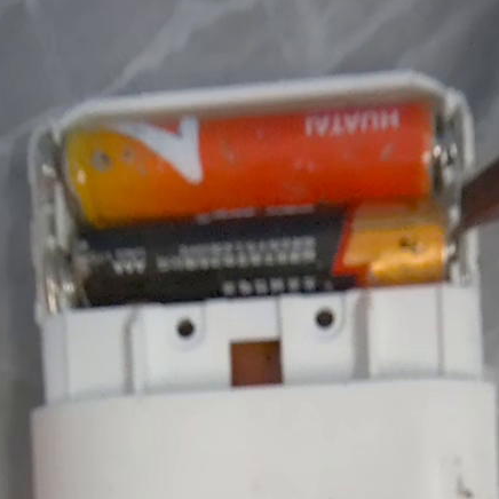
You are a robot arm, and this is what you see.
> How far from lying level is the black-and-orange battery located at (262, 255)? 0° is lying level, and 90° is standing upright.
1°.
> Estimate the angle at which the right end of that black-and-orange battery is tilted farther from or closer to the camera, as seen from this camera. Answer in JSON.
{"direction": "closer", "degrees": 6}
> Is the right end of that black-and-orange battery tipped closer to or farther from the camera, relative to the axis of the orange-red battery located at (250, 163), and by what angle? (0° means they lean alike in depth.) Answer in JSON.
{"direction": "closer", "degrees": 1}
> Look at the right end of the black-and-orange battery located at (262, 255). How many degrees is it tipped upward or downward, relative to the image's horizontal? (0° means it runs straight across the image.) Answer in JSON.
{"direction": "up", "degrees": 5}
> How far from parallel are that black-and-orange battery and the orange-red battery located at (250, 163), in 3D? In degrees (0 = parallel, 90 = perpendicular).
1°.
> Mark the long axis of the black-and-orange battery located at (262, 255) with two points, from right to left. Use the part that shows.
(448, 240) and (75, 271)
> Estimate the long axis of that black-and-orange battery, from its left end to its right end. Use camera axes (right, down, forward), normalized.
[0.99, -0.09, -0.12]
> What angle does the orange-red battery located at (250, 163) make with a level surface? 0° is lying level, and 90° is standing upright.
1°.
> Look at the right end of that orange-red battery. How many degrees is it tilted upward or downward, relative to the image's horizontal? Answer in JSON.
{"direction": "up", "degrees": 6}
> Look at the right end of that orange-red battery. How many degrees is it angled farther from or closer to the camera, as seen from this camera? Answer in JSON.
{"direction": "closer", "degrees": 6}
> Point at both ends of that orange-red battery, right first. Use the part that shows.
(435, 145) and (65, 182)
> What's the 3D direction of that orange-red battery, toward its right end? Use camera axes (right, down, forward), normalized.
[0.99, -0.09, -0.11]
